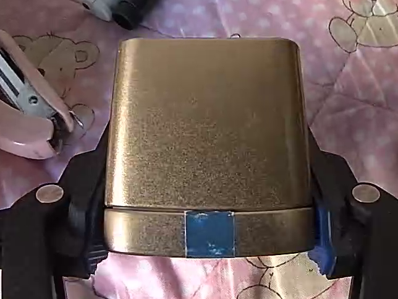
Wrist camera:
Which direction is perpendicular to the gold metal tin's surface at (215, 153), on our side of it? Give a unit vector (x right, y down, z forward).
(0.02, -0.14, -0.99)
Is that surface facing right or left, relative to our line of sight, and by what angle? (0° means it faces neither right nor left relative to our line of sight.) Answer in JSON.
{"direction": "right", "degrees": 4}
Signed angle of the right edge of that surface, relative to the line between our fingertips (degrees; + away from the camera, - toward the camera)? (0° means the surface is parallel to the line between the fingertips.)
1
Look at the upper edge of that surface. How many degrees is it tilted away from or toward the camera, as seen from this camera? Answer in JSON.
{"direction": "away", "degrees": 7}
